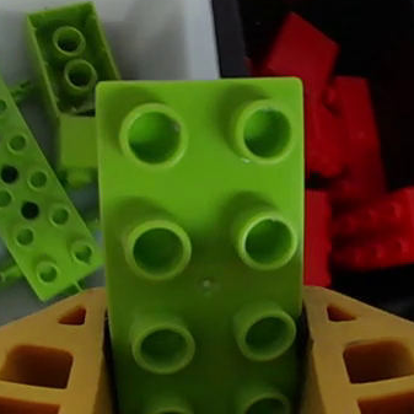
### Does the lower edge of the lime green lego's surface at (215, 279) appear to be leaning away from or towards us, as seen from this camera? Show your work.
Normal (right, down, forward): (0.11, 0.20, -0.97)
Result: away

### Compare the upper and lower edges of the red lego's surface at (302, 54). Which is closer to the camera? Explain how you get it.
Normal (right, down, forward): (0.39, -0.13, -0.91)
Result: lower

